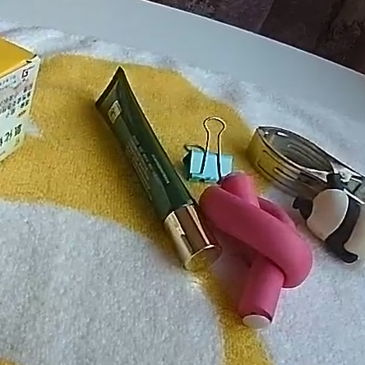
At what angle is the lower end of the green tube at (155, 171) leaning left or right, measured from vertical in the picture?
Right by 28°
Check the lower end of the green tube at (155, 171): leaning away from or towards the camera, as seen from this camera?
Towards
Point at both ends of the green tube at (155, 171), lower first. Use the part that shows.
(205, 267) and (103, 76)
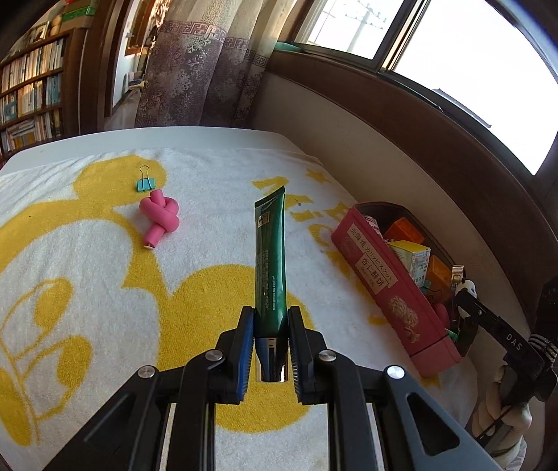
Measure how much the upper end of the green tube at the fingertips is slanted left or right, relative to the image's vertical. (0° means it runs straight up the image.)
Left by 1°
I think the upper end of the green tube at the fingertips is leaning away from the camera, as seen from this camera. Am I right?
Yes
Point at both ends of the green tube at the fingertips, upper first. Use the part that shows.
(268, 186) and (272, 382)
